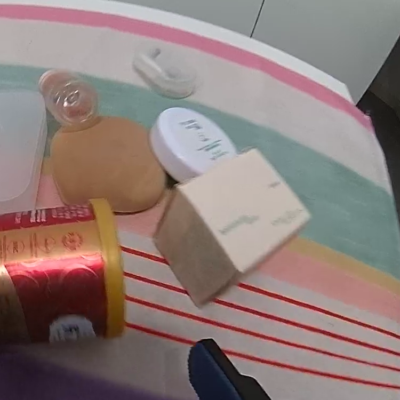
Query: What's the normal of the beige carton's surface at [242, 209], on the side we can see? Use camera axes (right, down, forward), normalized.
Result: (0.31, -0.52, -0.80)
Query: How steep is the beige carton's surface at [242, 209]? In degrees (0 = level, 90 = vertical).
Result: 1 deg
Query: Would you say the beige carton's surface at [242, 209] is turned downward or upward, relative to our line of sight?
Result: upward
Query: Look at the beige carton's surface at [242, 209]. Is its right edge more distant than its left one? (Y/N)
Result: Y
